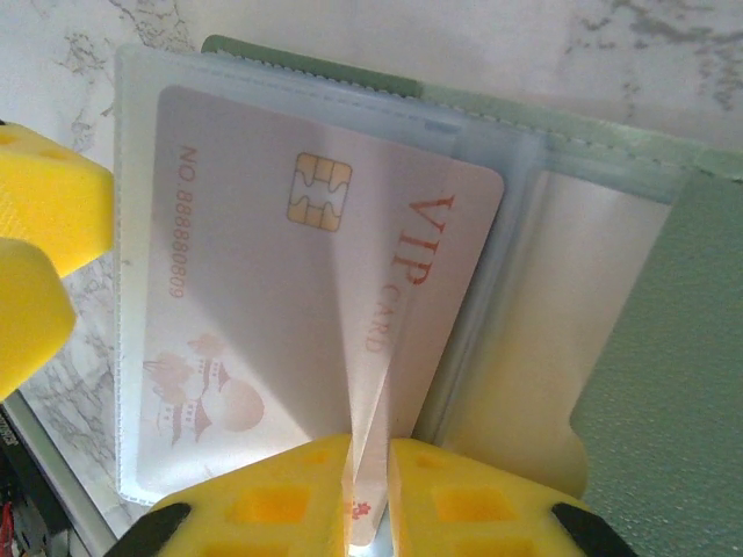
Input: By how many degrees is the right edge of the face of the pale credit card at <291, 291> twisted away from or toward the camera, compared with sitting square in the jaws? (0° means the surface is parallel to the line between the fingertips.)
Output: Toward the camera by 16 deg.
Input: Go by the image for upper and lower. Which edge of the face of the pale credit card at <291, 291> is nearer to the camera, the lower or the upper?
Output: The upper edge.
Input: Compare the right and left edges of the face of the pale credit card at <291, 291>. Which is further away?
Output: The left edge.
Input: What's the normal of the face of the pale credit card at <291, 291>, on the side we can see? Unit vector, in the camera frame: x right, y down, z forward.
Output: [-0.29, 0.26, -0.92]
